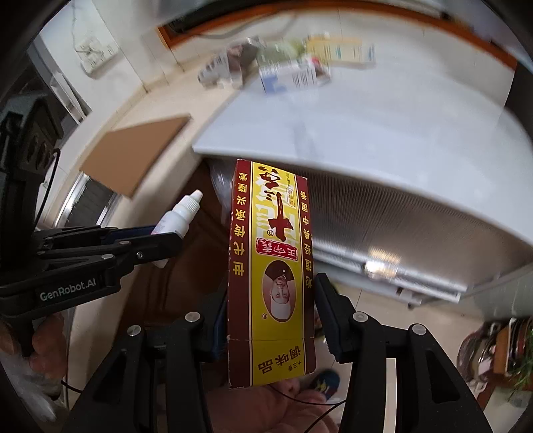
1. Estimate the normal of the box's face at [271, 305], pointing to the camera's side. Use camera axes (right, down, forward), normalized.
x=0.49, y=-0.40, z=-0.78
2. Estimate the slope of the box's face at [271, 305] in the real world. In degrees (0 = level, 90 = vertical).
43°
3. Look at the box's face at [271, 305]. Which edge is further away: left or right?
right
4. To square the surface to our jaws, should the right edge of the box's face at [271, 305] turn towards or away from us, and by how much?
turn it 31° towards us
